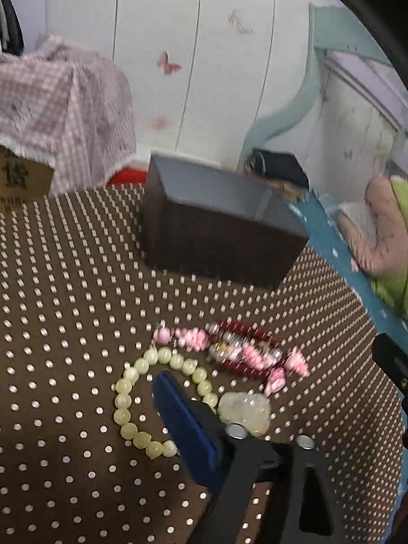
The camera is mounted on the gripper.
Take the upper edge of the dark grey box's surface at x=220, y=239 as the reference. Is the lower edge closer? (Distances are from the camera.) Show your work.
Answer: Normal (right, down, forward): [0.20, 0.71, -0.68]
Result: no
